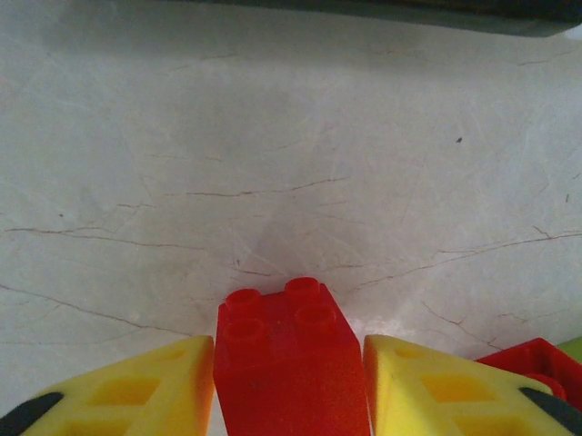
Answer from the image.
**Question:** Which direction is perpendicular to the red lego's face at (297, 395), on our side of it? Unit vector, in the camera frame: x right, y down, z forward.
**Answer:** x=0.15, y=0.22, z=-0.96

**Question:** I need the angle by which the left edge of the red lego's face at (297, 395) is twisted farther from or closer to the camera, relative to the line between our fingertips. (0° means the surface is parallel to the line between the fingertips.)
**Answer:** closer by 8 degrees

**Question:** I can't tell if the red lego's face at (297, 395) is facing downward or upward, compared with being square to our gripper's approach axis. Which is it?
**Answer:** up

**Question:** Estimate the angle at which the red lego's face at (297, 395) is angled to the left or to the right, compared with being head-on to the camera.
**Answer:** right by 12 degrees

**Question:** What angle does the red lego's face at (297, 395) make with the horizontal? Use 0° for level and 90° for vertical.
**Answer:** 1 degree

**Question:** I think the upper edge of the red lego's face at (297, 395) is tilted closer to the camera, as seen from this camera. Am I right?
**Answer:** yes

